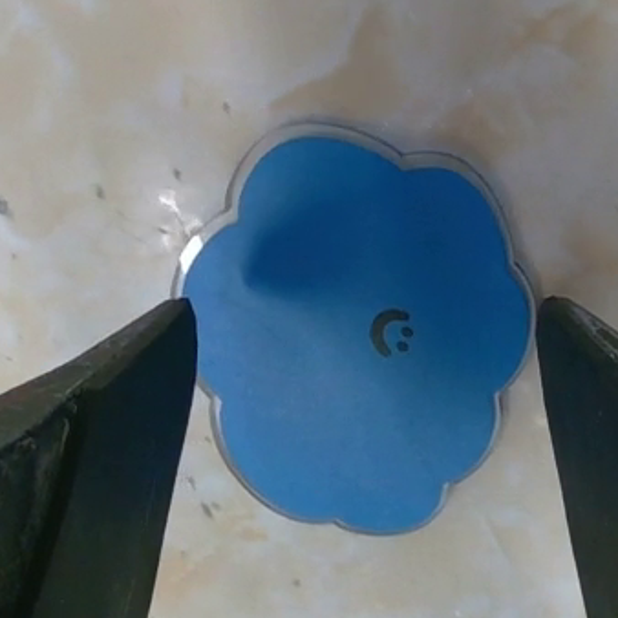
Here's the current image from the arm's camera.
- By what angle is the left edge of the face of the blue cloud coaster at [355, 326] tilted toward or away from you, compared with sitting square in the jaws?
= Away by 14°.
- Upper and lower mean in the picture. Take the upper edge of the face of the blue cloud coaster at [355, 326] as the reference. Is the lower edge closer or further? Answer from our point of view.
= Further.
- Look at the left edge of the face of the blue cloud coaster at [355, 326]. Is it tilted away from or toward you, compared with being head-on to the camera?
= Away.
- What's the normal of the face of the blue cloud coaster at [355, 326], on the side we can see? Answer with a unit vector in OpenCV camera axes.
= [-0.32, 0.37, -0.87]
